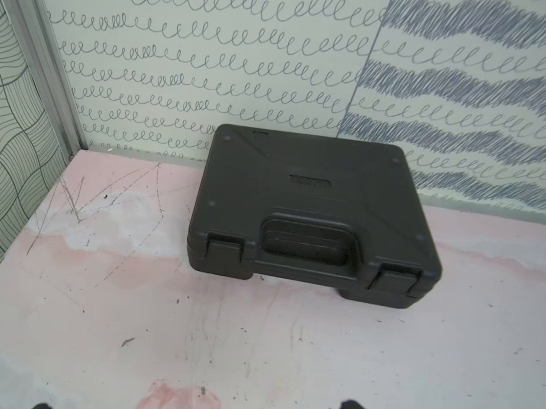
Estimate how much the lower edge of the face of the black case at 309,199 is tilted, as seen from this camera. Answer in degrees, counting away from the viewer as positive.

-48

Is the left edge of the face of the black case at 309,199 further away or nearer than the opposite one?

Nearer.

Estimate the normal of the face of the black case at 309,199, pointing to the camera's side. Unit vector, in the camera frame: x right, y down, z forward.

(0.18, -0.71, -0.68)

